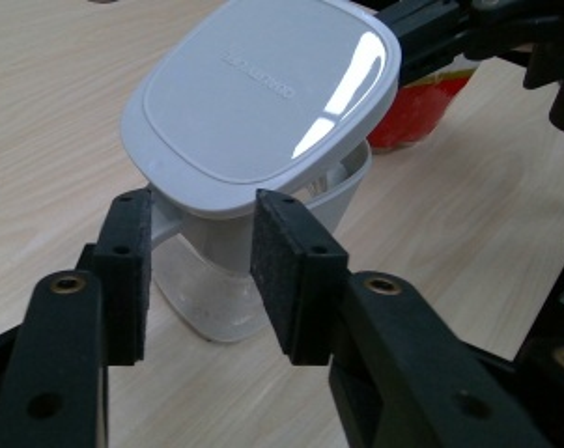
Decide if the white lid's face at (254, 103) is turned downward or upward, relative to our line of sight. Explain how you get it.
Normal (right, down, forward): x=-0.03, y=-0.38, z=-0.92
Result: Up.
